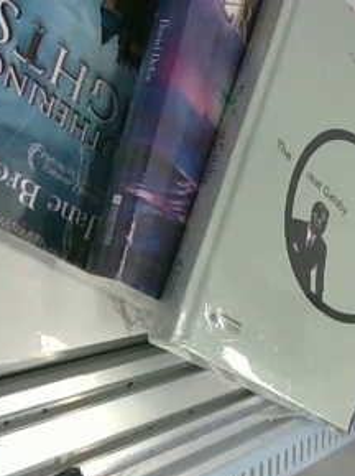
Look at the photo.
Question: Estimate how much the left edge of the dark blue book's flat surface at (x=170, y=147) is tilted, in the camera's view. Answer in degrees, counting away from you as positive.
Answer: -57

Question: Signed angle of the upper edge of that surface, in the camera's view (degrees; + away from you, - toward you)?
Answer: -6

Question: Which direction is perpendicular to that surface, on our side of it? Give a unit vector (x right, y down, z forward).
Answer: [0.84, 0.12, -0.53]

